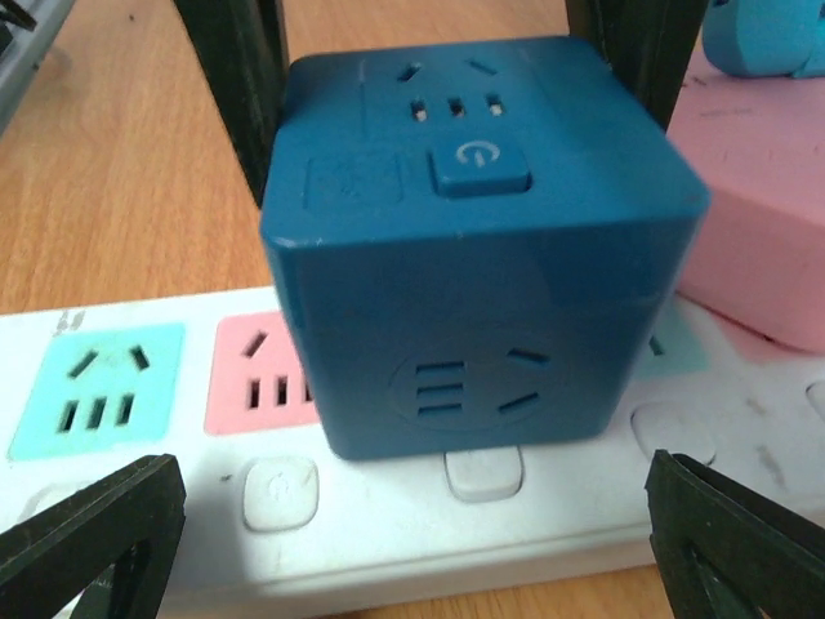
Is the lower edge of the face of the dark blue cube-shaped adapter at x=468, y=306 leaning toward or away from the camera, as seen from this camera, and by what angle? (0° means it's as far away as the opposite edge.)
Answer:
50 degrees away from the camera
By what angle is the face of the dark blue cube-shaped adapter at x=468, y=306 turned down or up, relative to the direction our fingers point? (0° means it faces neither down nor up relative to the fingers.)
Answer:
23 degrees down
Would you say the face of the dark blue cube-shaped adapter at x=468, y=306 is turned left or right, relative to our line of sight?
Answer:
Right
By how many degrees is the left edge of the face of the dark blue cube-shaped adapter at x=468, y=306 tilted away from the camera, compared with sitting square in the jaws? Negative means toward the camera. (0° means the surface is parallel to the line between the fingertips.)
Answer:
-5
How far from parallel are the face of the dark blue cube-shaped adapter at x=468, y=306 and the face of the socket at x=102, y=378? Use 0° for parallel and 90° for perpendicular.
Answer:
90 degrees
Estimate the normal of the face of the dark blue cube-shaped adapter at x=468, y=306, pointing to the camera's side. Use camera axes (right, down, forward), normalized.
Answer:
(0.08, 0.76, -0.65)
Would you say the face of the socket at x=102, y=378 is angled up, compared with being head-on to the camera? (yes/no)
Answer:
Yes
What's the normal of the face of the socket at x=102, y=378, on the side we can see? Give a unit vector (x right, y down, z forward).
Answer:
(-0.02, -0.64, -0.76)
